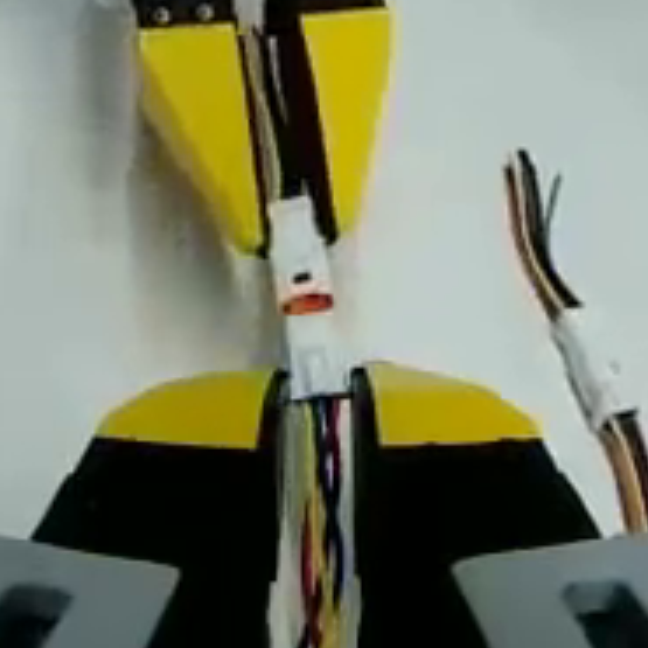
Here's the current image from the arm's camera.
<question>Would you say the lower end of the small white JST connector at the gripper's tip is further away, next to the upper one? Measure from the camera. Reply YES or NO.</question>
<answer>NO</answer>
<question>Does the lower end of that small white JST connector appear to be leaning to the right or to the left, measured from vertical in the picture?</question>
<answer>Right.</answer>
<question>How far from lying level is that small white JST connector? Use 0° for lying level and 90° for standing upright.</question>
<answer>7 degrees.</answer>
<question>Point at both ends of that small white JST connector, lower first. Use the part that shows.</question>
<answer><323, 397> and <288, 198></answer>
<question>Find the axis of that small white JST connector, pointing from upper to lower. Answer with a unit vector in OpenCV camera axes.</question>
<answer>[0.16, 0.88, -0.45]</answer>
